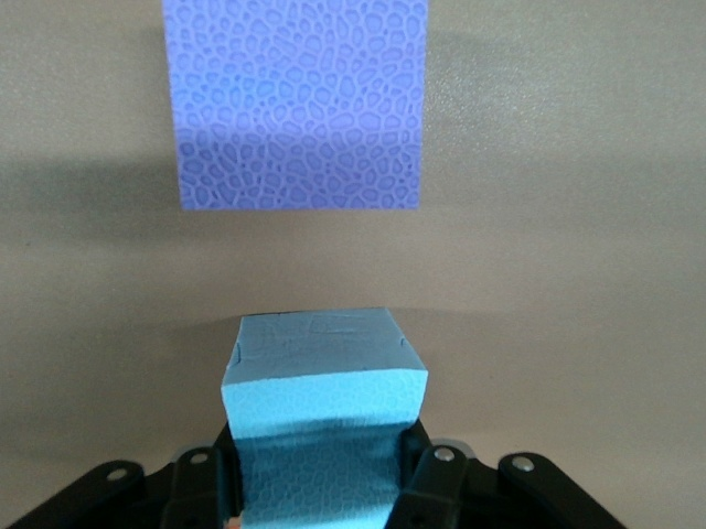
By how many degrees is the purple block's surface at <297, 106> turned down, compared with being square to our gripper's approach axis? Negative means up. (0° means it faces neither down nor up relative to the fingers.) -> 8
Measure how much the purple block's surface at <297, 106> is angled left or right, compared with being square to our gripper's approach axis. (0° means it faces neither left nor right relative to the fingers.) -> 3 degrees right
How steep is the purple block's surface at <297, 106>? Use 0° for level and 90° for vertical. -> 2 degrees
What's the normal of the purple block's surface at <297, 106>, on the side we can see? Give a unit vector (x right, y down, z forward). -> x=0.06, y=0.24, z=-0.97
